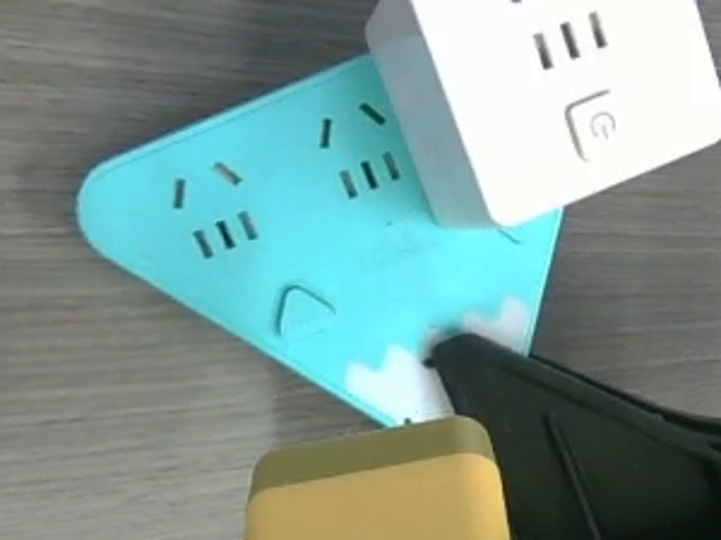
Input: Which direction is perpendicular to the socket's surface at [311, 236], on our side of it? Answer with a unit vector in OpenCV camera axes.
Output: (0.10, 0.07, -0.99)
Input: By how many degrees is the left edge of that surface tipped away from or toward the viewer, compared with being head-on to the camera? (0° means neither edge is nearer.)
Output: toward the viewer by 3°
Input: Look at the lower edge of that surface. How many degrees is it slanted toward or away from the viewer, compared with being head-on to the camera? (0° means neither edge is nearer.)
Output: away from the viewer by 2°
